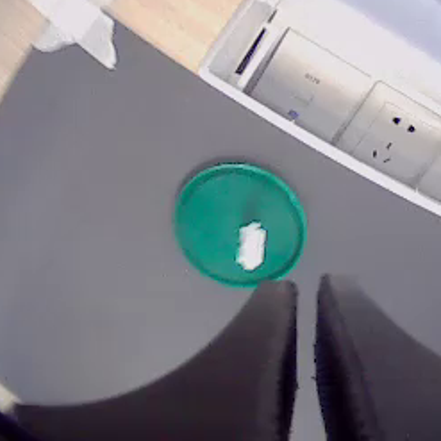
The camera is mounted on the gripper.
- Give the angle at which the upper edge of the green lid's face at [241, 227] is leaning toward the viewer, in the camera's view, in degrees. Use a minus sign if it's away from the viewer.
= 0
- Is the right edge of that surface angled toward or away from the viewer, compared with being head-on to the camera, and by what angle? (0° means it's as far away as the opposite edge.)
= 7° away.
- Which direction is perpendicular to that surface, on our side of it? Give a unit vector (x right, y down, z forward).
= x=0.08, y=-0.02, z=-1.00
